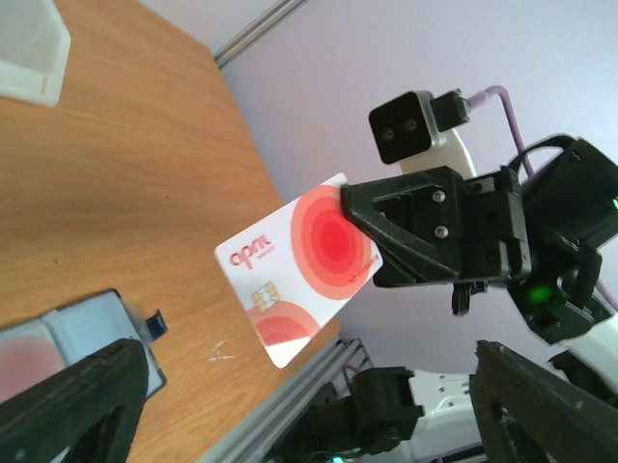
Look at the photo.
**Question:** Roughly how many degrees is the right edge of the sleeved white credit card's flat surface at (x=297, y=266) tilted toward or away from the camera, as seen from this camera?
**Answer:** 40 degrees away from the camera

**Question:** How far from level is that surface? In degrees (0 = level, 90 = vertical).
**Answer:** 28 degrees

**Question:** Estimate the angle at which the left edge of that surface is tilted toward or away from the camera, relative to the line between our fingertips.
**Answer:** 41 degrees toward the camera

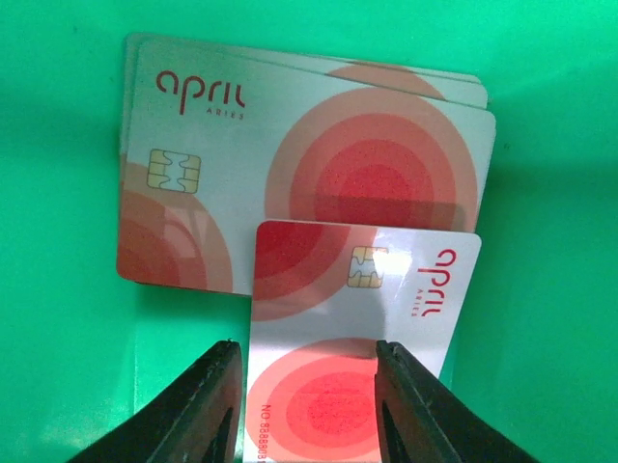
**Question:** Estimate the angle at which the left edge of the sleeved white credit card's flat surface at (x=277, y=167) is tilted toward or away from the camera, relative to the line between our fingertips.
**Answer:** 8 degrees toward the camera

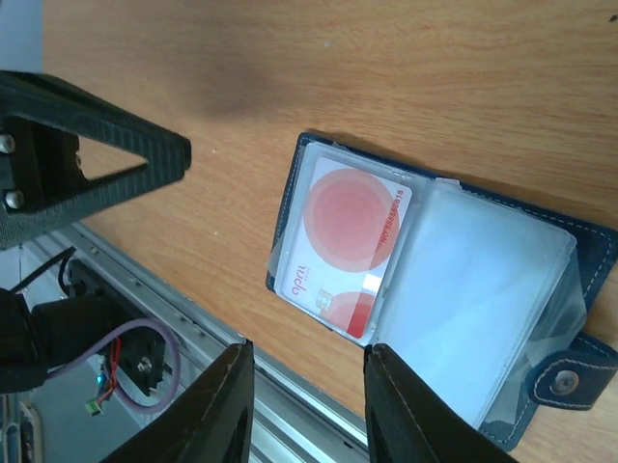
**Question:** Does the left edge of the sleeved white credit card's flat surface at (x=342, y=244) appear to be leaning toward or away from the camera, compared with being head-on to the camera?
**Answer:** Away from the camera

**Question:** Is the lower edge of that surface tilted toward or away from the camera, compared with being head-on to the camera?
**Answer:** Away from the camera

